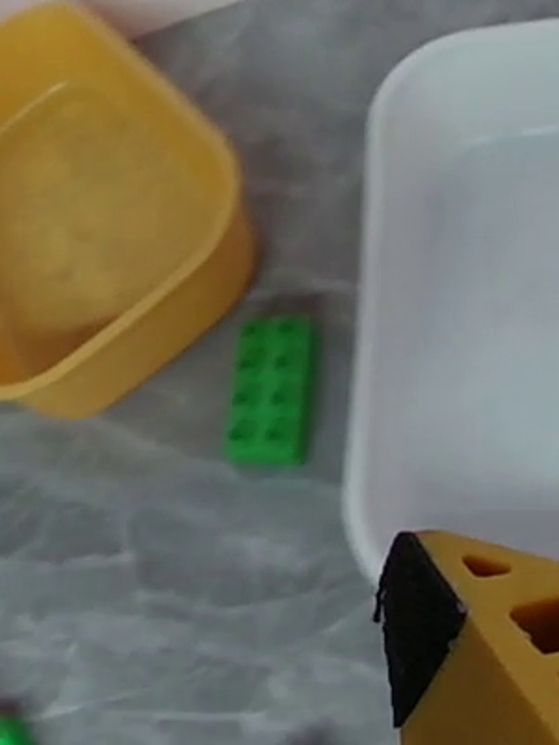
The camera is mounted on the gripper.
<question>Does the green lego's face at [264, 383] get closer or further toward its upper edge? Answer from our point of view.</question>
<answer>further</answer>
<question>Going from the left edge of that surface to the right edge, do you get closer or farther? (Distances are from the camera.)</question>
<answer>closer</answer>
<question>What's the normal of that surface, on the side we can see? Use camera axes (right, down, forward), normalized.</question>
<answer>(-0.25, -0.35, -0.90)</answer>
